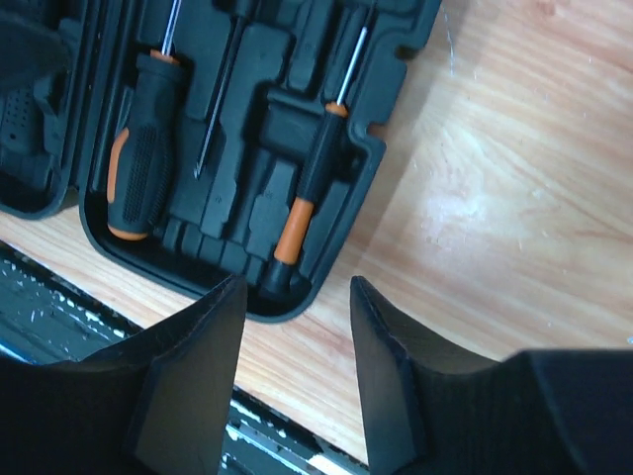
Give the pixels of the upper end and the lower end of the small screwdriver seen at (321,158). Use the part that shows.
(375,1) and (273,295)
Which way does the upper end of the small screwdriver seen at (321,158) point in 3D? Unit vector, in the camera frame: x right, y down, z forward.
[0.33, -0.92, -0.20]
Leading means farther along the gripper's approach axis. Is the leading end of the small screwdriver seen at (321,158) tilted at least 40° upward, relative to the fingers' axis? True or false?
true
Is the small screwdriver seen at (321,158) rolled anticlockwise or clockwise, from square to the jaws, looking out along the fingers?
clockwise
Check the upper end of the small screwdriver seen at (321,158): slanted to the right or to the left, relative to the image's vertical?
to the right
